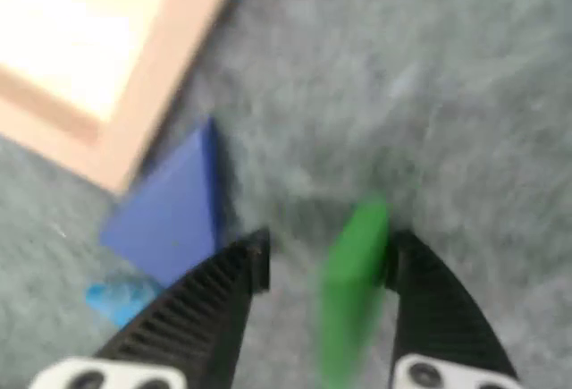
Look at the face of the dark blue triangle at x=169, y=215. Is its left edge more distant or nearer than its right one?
More distant
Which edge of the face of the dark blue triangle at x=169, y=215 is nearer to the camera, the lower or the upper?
The upper edge
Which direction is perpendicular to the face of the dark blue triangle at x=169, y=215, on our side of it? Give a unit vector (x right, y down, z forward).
x=-0.09, y=0.51, z=-0.85
